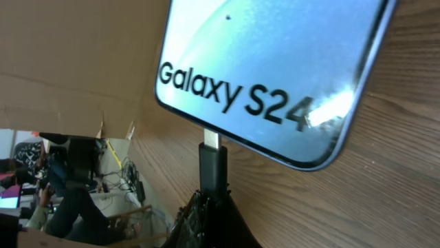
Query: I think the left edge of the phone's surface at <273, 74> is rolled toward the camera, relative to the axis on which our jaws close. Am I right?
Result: no
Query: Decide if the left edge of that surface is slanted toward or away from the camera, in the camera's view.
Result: away
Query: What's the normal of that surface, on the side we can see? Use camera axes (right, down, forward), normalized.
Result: x=-0.61, y=-0.02, z=-0.79
